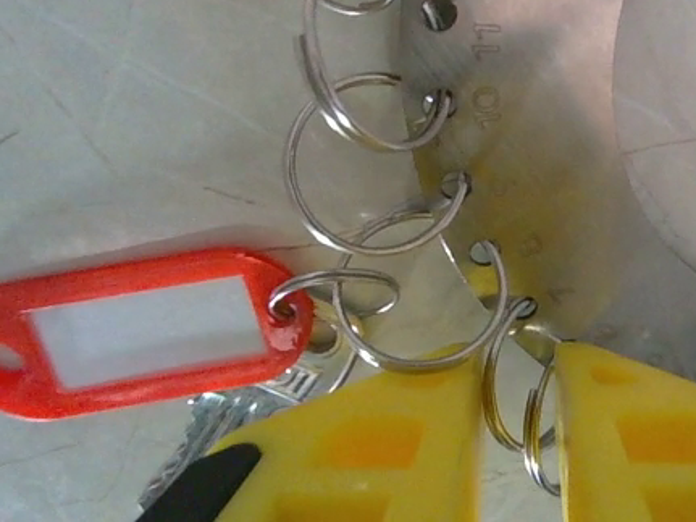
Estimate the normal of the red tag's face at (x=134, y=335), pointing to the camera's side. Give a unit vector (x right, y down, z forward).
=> [-0.04, 0.55, -0.83]
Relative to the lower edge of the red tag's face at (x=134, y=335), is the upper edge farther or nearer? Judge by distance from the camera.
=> nearer
